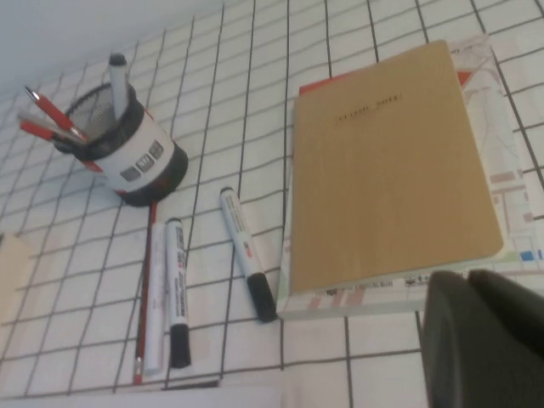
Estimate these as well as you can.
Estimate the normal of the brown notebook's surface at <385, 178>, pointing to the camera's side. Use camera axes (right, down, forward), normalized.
(-0.46, -0.54, -0.70)

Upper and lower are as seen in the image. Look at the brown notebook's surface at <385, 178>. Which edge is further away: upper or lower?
The upper edge

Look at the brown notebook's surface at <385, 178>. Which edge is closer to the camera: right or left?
The right edge

